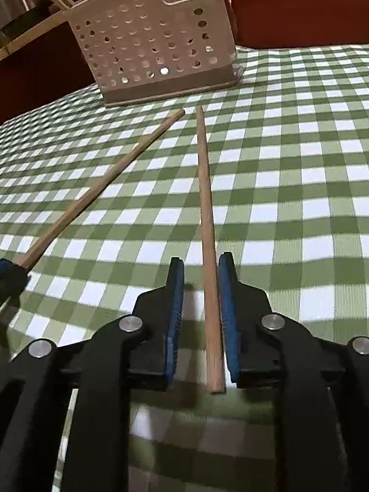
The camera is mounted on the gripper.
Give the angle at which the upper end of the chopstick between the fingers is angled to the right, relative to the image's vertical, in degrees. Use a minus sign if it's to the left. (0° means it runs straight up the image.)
-4
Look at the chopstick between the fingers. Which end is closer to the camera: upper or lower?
the lower end
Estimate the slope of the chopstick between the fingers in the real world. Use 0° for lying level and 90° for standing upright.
3°
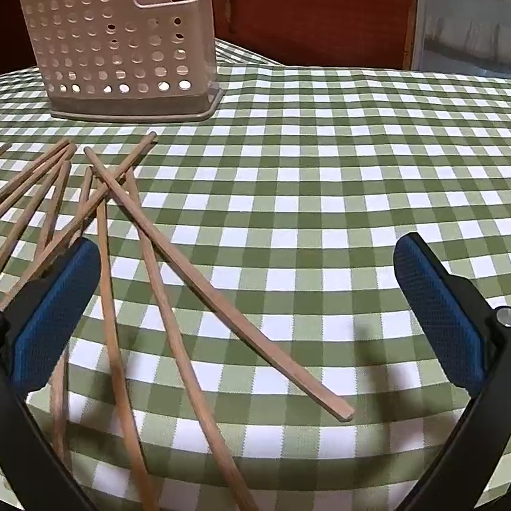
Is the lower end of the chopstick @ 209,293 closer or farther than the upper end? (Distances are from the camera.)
closer
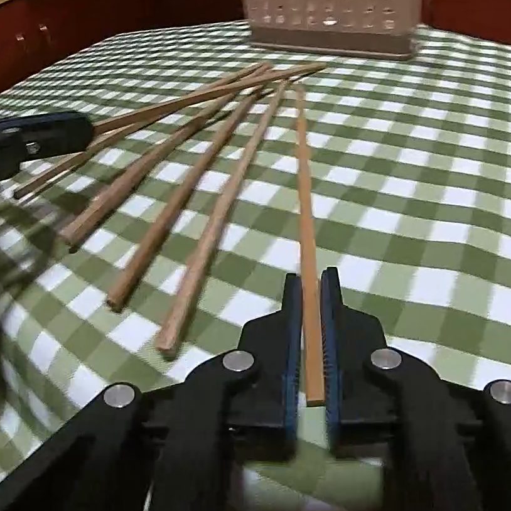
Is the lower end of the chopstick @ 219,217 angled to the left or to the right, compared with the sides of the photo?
left
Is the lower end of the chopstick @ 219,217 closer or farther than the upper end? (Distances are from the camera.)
closer
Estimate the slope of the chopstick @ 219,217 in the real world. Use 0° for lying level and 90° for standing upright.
1°
